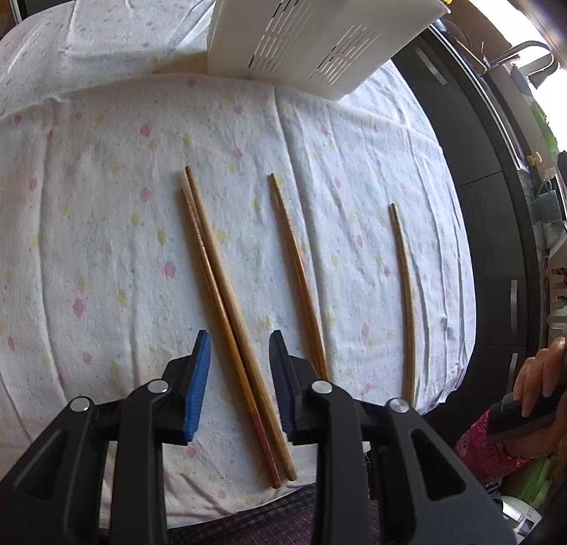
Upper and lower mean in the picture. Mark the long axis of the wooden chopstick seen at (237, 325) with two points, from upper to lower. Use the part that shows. (186, 166) and (292, 480)
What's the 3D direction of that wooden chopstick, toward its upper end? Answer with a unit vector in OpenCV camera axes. x=-0.30, y=-0.95, z=-0.06
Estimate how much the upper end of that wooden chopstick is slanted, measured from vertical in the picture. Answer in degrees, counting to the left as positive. 19
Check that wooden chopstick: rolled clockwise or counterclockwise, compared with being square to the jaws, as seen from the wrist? Counterclockwise.
